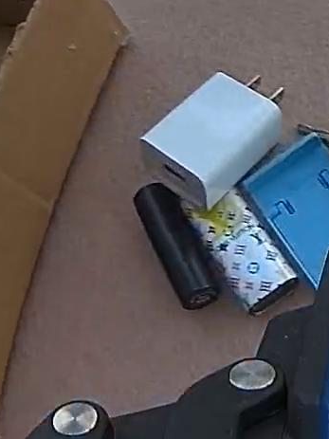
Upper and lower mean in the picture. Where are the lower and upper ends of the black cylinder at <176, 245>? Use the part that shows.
<207, 304> and <148, 184>

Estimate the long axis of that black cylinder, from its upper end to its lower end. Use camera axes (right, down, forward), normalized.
(0.38, 0.79, -0.48)

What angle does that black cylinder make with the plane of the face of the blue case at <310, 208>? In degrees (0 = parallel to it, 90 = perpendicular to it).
4 degrees

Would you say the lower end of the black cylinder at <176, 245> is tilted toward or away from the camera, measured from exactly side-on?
toward

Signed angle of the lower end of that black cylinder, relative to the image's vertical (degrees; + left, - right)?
-26

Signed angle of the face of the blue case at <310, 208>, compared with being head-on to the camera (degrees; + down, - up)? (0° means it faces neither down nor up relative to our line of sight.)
-23

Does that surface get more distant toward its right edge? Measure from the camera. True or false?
false

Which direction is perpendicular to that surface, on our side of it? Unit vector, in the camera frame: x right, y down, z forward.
(-0.46, -0.36, -0.81)

